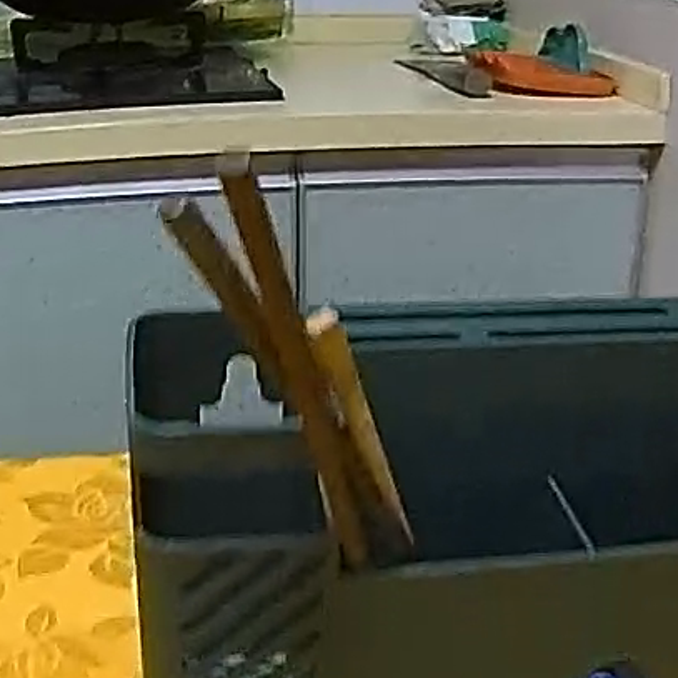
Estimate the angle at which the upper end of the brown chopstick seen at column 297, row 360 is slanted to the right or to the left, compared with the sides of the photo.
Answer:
Left by 18 deg
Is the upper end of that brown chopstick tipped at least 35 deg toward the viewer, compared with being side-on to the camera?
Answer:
Yes
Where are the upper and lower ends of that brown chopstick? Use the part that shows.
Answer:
column 229, row 154 and column 361, row 568
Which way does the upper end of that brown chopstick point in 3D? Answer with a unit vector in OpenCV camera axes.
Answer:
[-0.18, -0.68, -0.71]
